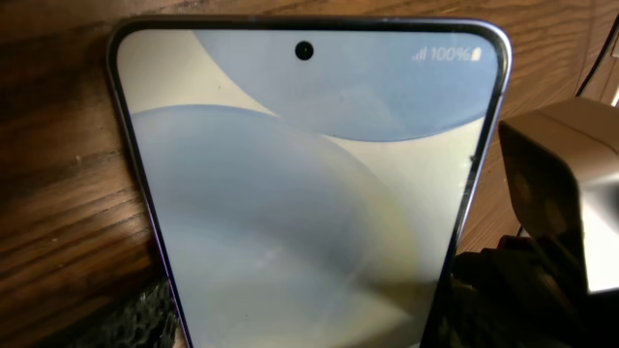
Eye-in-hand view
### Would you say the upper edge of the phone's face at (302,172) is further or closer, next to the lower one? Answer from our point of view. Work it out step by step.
Normal (right, down, forward): (-0.01, 0.42, -0.91)
Result: Closer.

